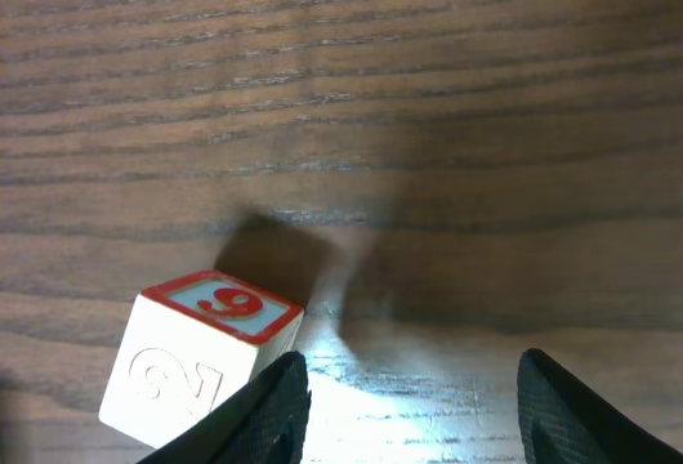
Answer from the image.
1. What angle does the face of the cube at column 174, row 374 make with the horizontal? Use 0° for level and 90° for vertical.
1 degree
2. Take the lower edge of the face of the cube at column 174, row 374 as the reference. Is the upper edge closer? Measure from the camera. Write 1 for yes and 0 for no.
1
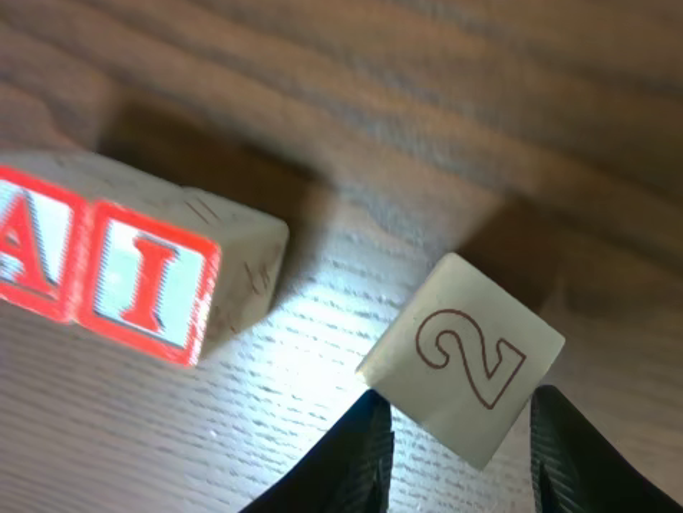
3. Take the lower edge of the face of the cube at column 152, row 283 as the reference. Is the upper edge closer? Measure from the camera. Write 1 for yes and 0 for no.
1
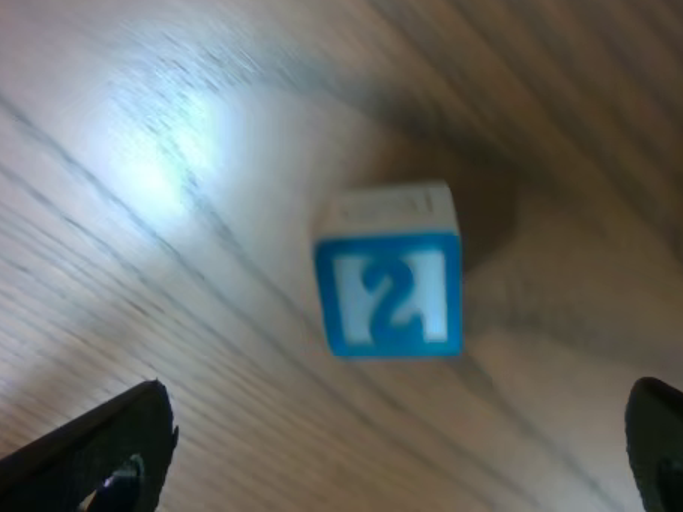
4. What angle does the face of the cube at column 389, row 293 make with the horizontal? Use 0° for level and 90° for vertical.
1 degree
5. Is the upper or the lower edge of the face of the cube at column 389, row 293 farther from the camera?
Lower
